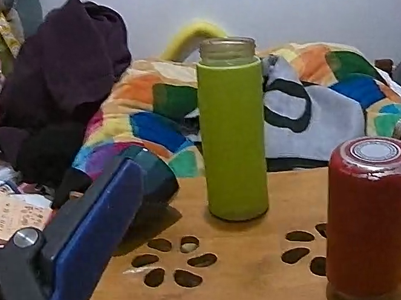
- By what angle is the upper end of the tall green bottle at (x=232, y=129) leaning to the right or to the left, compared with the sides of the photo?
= 4 degrees left.
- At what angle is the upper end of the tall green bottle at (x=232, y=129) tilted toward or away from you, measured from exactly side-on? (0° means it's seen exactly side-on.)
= 23 degrees toward.
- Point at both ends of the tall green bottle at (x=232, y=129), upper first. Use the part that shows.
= (x=226, y=38) and (x=240, y=220)
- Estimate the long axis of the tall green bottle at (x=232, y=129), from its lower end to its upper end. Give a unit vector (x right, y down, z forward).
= x=-0.09, y=-0.91, z=-0.41
